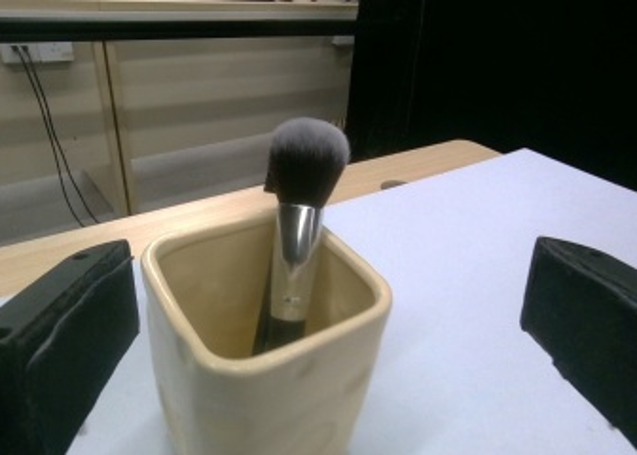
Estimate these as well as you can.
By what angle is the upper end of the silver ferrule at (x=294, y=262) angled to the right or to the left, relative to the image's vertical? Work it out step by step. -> Ends: upper (x=298, y=205); lower (x=289, y=320)
Result: 4 deg right
